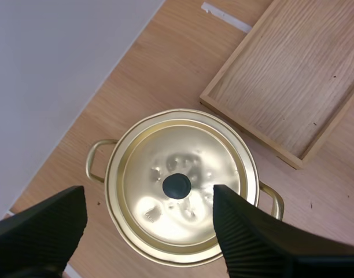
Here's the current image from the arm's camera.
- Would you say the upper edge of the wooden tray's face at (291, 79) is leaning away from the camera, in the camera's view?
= Yes
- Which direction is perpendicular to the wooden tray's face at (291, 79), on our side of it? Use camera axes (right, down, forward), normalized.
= (-0.16, -0.12, -0.98)
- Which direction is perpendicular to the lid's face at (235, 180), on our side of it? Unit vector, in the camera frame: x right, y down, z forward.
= (-0.16, -0.12, -0.98)
